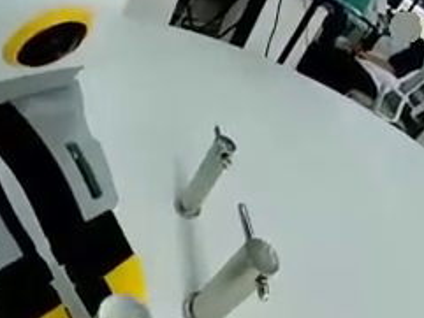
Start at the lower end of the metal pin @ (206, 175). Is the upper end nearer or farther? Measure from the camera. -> Nearer.
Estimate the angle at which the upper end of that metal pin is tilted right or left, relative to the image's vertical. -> 32° right.
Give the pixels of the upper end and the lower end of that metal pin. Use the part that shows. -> (231, 135) and (181, 215)
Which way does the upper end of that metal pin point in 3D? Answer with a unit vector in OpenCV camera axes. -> [0.43, -0.70, -0.57]
